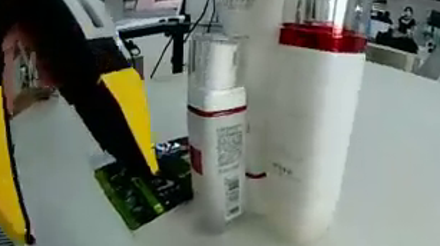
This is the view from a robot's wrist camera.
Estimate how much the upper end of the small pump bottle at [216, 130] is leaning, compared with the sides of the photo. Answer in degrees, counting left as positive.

2

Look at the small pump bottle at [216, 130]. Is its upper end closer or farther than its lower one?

closer

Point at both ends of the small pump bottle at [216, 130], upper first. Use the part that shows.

[216, 32] and [224, 228]

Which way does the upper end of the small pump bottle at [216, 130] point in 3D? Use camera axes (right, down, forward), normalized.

(-0.04, -0.96, -0.28)

